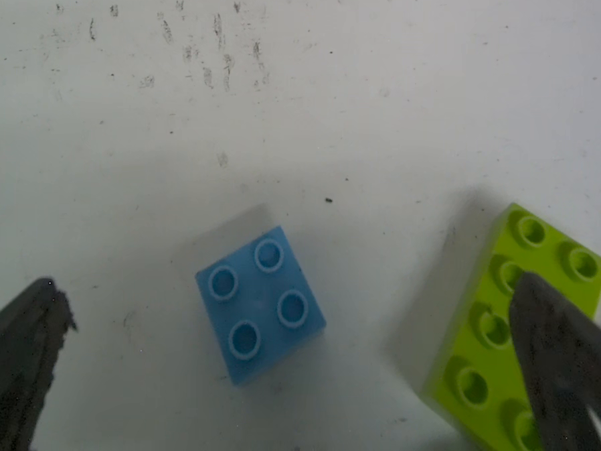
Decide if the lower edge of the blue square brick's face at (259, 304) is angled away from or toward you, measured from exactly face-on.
toward
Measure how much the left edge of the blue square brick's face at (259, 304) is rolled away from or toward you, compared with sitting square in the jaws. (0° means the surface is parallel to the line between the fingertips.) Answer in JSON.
{"direction": "away", "degrees": 1}
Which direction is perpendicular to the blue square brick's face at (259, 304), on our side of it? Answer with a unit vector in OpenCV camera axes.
[0.00, -0.30, -0.95]
